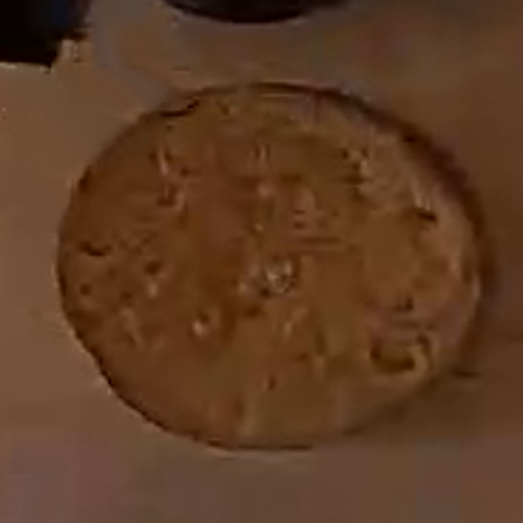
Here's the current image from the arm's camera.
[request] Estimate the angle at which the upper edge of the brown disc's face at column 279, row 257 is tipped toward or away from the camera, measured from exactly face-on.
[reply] 4 degrees toward
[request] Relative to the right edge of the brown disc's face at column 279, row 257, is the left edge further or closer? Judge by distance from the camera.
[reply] further
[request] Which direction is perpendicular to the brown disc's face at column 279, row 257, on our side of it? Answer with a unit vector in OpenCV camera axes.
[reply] (-0.16, 0.07, -0.99)
